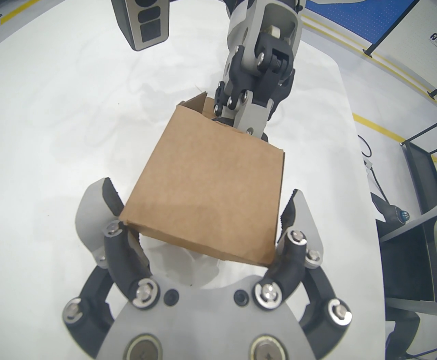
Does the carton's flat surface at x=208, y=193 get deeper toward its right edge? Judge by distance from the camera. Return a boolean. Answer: True
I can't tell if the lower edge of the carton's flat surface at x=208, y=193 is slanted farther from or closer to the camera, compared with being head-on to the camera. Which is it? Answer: Closer to the camera
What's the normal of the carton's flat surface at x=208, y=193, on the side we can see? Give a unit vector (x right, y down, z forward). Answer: [0.30, -0.40, -0.86]
